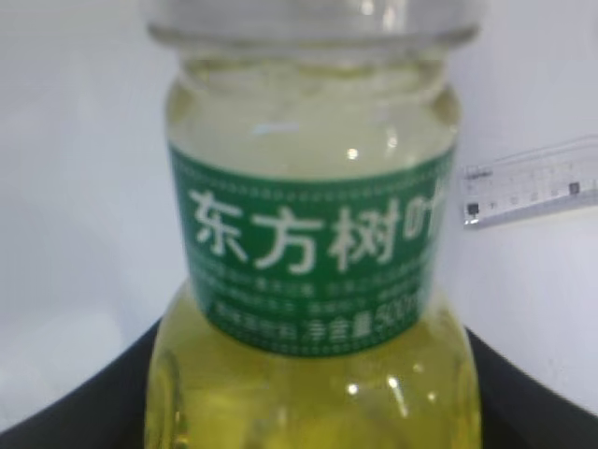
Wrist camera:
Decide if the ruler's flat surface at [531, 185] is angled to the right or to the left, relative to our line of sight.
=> right
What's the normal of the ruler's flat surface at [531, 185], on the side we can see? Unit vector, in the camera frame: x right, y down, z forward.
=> (0.10, 0.06, -0.99)
